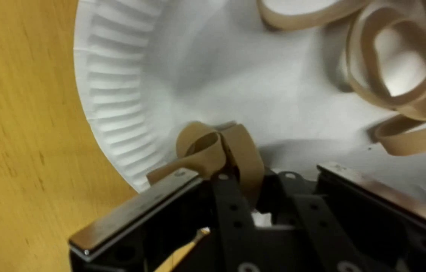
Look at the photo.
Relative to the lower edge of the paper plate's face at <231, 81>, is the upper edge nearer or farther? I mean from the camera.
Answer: Nearer.
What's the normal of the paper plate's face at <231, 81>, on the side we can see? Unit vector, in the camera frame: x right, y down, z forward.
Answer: x=-0.03, y=0.60, z=-0.80
